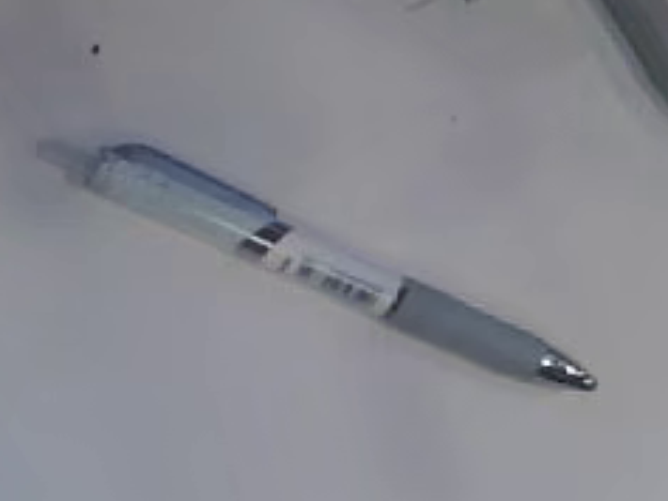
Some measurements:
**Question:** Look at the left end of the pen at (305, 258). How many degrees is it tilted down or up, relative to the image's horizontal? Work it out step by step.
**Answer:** Ends: left (45, 135); right (592, 393)
Result: 25° up

